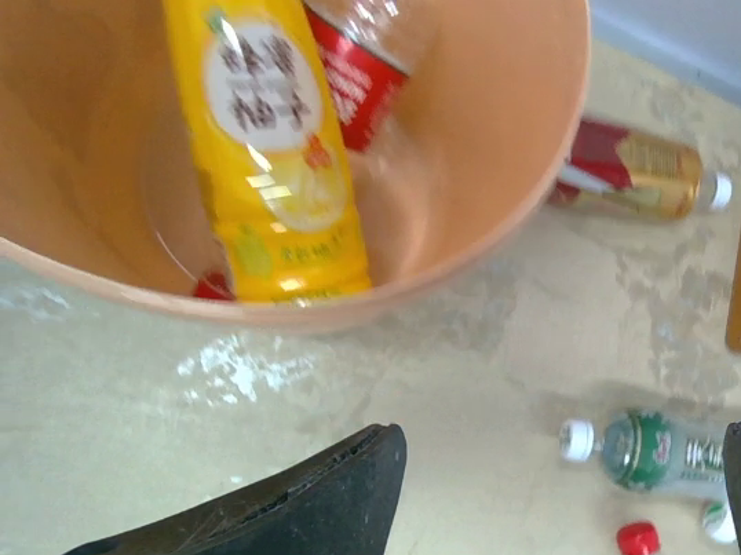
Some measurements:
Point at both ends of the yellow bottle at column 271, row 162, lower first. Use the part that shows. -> column 299, row 303 and column 238, row 0
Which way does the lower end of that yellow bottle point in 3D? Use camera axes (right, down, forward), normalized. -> [0.14, 0.97, 0.18]
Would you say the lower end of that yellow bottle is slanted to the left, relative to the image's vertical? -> No.
